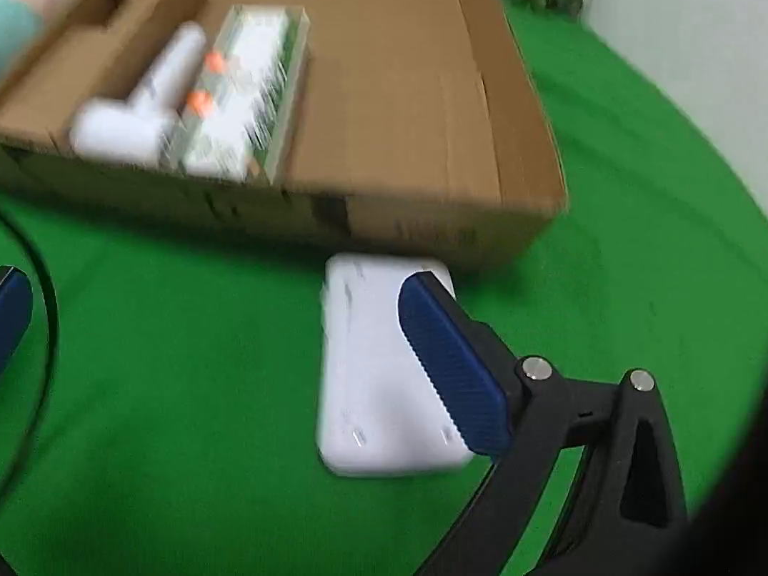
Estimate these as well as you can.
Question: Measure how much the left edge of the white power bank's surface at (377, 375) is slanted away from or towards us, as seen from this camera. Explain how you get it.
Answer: Normal (right, down, forward): x=0.16, y=-0.62, z=-0.77
Result: Towards by 12°

